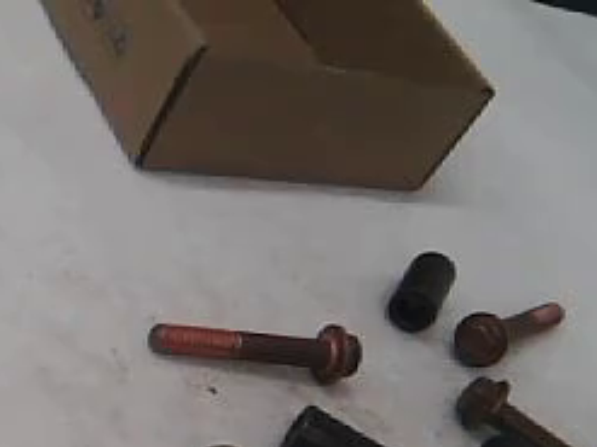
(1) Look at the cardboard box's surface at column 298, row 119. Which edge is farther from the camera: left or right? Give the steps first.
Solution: Normal (right, down, forward): [0.45, 0.68, -0.58]
Result: Right
